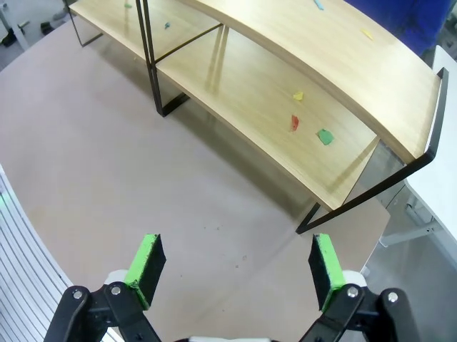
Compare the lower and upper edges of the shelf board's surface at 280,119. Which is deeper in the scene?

Upper

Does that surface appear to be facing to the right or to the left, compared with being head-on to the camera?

Right

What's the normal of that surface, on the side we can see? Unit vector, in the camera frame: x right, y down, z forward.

[0.09, -0.39, -0.92]

